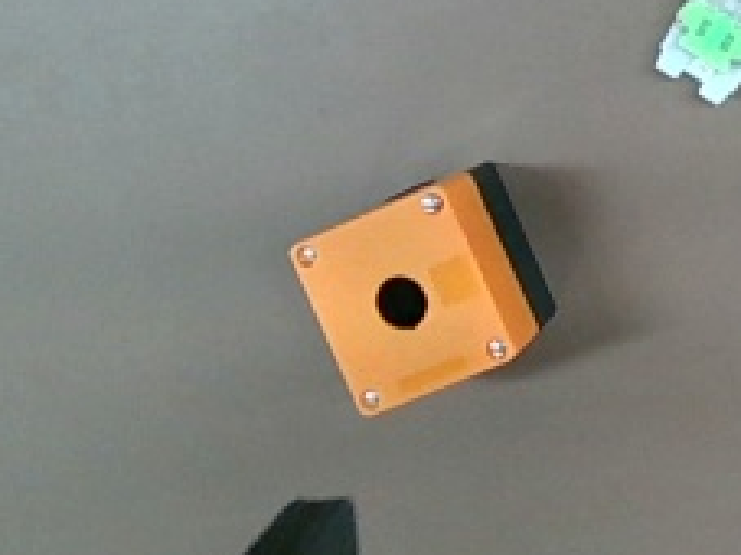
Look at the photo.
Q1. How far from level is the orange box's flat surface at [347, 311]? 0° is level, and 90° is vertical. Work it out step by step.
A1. Normal (right, down, forward): (-0.39, 0.25, -0.89)
Up: (-0.38, 0.25, -0.89)
Result: 0 degrees

